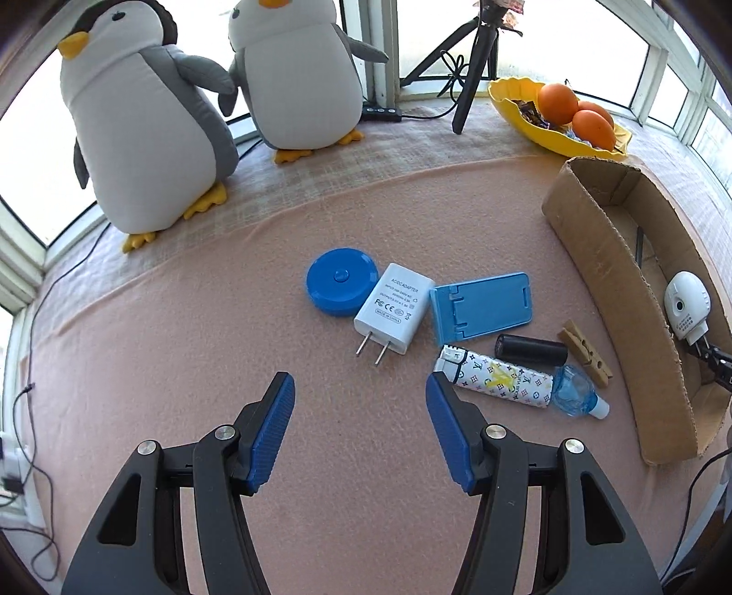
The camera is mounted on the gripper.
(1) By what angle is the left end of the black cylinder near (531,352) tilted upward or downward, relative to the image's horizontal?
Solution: 7 degrees upward.
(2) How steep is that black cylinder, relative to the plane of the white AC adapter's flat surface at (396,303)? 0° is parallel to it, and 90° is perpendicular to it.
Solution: 2 degrees.
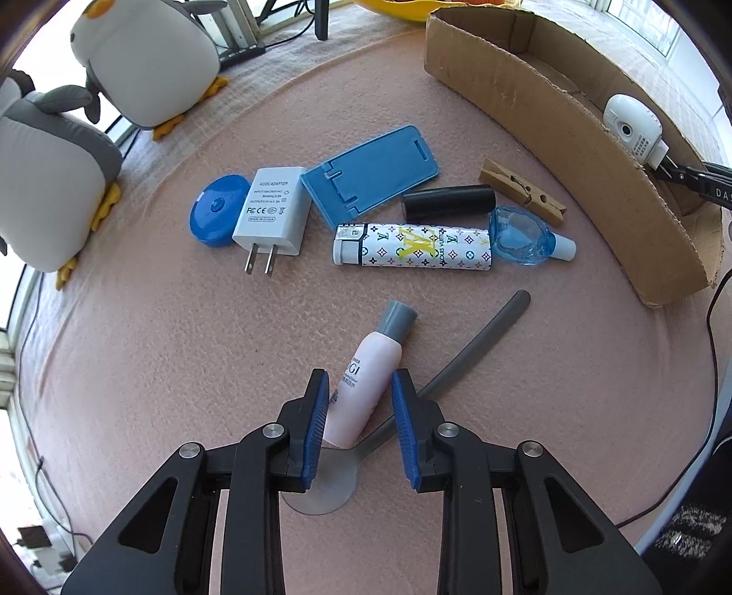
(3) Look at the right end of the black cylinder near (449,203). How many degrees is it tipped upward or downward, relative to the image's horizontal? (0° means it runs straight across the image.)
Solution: 8 degrees upward.
